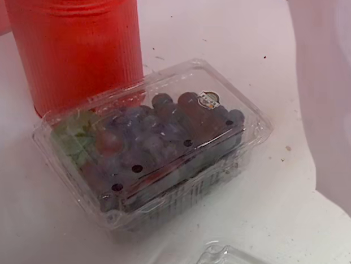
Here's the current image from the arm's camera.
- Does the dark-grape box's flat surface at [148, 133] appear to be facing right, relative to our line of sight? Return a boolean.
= false
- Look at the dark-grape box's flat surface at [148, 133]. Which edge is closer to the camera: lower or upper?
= the lower edge
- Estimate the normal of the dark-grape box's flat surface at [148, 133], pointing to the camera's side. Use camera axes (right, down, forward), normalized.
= (-0.10, -0.72, -0.69)
